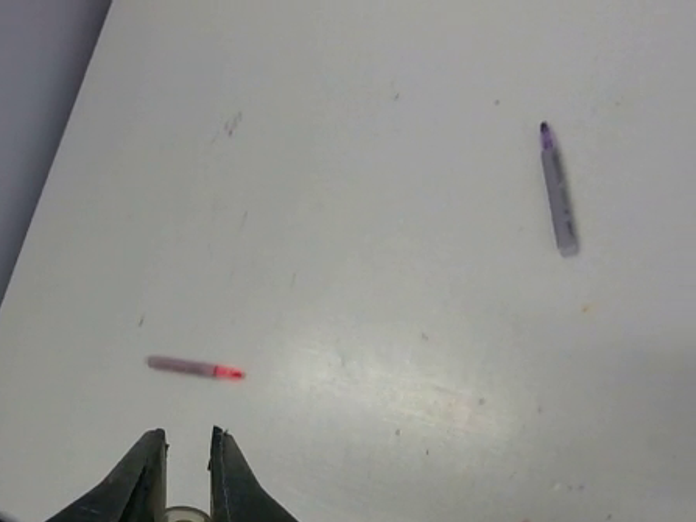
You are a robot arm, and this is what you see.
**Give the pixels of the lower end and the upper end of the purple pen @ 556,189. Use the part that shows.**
569,256 and 543,121

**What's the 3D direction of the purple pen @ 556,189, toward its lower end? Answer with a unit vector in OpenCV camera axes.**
[0.10, 0.92, -0.39]

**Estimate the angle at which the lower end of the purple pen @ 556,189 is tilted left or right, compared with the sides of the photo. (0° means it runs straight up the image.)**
11 degrees right

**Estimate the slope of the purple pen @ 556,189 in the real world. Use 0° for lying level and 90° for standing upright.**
1 degree

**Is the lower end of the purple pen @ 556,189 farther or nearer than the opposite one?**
nearer

